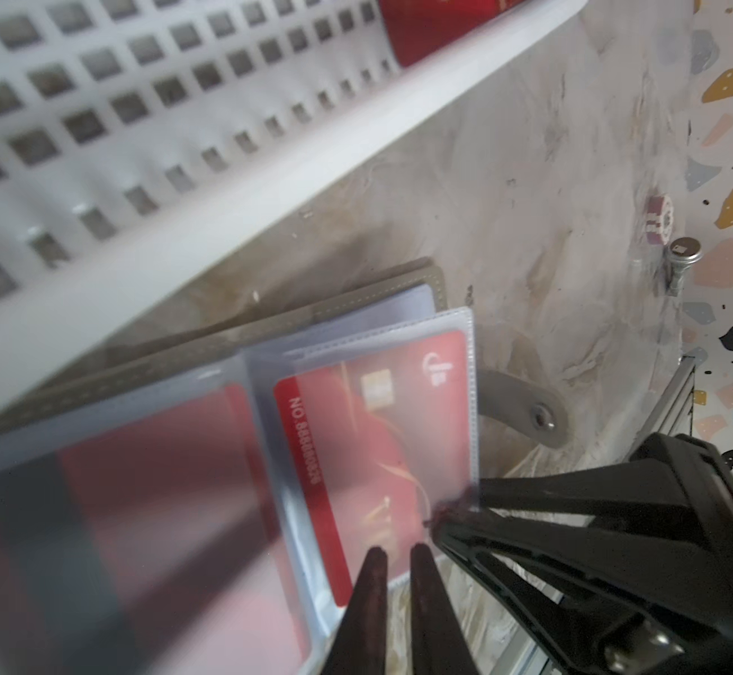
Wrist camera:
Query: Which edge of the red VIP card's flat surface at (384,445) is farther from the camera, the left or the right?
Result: Right
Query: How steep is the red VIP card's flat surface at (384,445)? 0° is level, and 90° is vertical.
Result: 23°
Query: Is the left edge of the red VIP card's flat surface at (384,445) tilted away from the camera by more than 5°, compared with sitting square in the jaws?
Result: No
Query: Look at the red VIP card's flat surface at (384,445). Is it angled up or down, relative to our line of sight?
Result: Down
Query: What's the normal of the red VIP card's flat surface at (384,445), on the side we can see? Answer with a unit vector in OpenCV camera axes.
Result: x=0.27, y=0.23, z=-0.93
